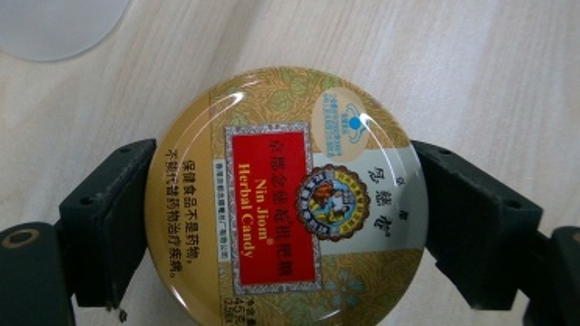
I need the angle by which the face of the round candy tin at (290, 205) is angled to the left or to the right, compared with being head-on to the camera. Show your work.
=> Normal (right, down, forward): [0.11, -0.02, -0.99]
Result: to the right by 6°
